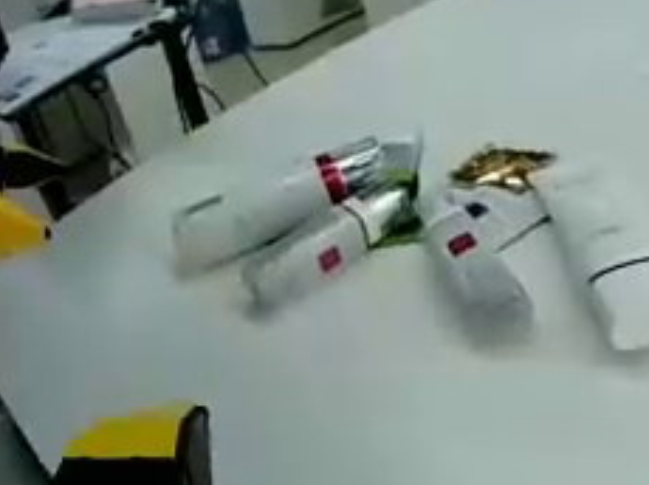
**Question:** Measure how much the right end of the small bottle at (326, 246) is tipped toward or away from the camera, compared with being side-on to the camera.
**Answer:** Away from the camera by 20 degrees

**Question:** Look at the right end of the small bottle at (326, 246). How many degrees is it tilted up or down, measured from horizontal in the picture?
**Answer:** Up by 31 degrees

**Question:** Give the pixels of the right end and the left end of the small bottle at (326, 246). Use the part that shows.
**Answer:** (411, 196) and (242, 295)

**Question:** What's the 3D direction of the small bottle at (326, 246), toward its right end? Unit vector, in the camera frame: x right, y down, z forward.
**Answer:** [0.82, -0.48, 0.33]

